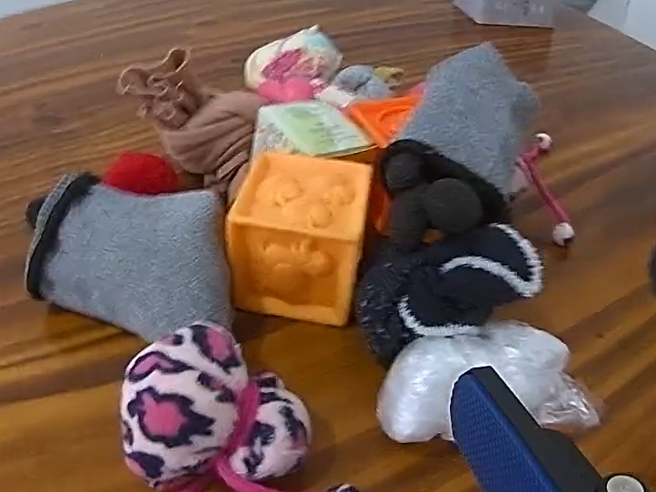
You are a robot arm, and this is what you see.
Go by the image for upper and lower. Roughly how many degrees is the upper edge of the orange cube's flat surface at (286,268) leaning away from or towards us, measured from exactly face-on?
towards by 43 deg

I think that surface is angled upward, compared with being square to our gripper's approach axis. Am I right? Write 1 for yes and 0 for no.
0

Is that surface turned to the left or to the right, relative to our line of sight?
left

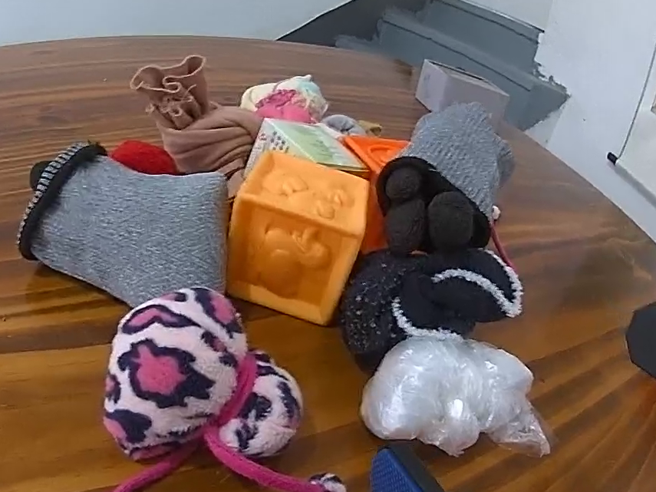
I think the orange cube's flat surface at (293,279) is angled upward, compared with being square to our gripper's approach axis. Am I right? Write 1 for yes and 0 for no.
0

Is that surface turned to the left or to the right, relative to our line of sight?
left

